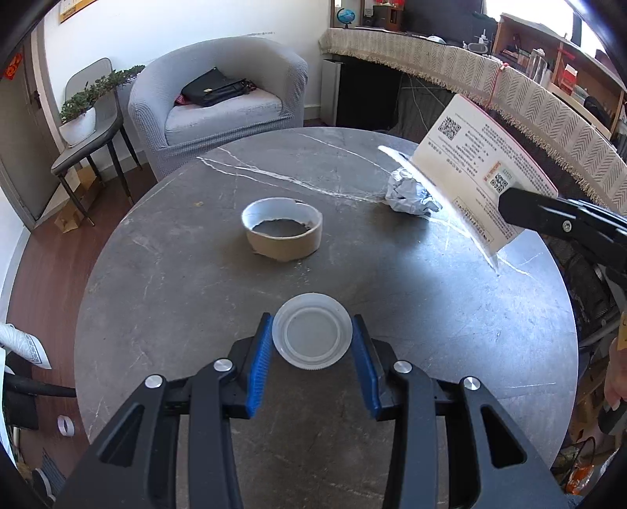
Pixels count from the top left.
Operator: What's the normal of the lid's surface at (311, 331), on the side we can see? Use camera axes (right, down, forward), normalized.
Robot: [0.10, -0.44, -0.89]
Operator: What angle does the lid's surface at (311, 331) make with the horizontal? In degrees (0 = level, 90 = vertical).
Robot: 11 degrees
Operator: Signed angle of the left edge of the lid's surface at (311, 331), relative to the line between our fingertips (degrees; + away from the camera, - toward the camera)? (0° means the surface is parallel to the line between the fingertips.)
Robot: -5
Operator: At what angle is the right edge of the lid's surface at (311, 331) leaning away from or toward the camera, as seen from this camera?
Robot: 5 degrees away
